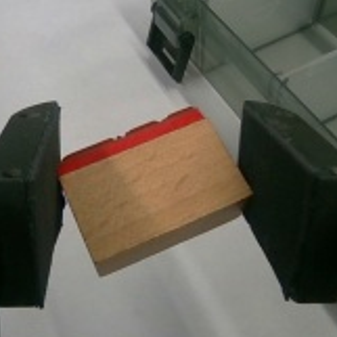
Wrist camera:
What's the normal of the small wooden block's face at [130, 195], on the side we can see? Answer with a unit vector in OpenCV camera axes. x=-0.19, y=-0.30, z=-0.93
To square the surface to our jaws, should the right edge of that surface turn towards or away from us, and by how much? turn it 17° away from us
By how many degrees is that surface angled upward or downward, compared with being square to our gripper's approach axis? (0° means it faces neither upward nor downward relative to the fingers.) 39° upward
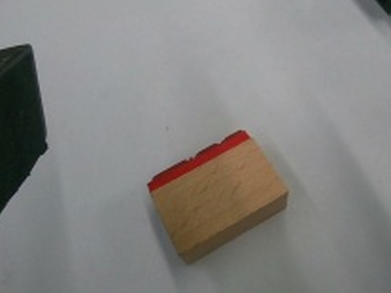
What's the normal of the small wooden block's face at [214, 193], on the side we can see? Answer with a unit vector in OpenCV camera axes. x=-0.14, y=-0.40, z=-0.90
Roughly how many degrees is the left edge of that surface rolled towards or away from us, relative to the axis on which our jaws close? 7° away from us
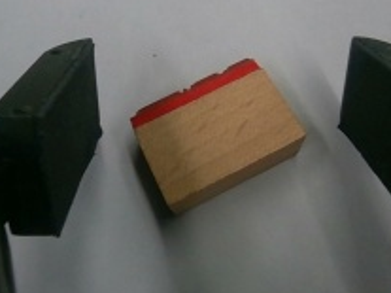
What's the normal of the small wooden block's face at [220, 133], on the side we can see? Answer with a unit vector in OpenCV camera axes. x=-0.08, y=-0.29, z=-0.95
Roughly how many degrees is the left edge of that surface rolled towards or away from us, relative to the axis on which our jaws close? 5° away from us
